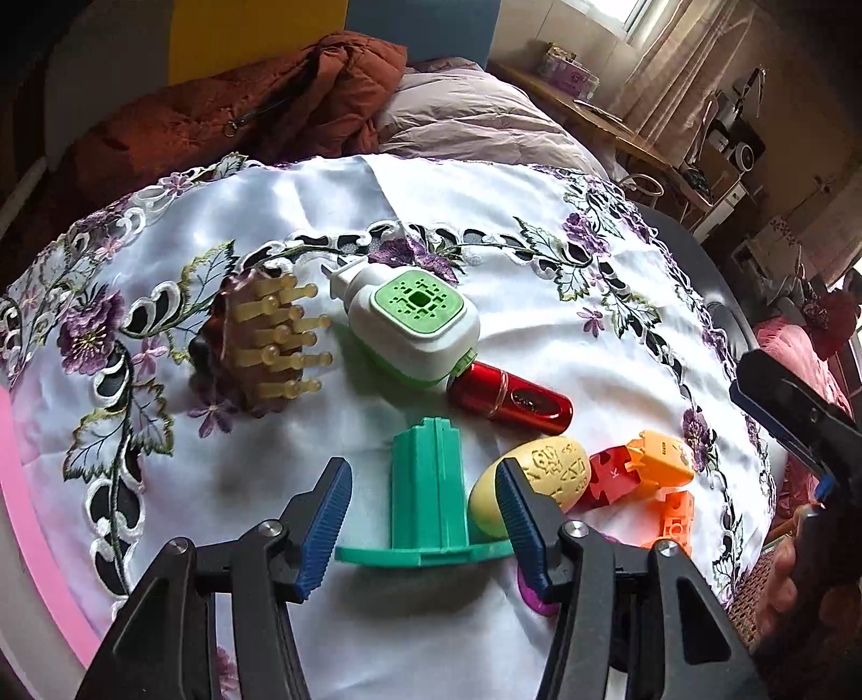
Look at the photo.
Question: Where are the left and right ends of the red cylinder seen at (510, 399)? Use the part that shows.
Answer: (449, 378) and (572, 420)

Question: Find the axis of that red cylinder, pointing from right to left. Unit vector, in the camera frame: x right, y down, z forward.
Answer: x=-0.94, y=-0.32, z=-0.12

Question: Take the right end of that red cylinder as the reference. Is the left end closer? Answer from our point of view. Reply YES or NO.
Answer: YES

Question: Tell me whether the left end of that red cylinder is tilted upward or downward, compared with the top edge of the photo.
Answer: Up.

